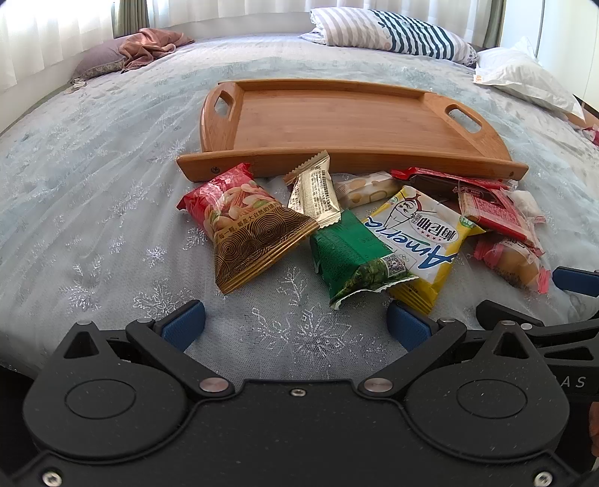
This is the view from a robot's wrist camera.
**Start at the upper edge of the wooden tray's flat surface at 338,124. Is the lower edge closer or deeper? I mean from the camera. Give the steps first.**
Normal (right, down, forward): [0.03, -0.67, -0.74]
Result: closer

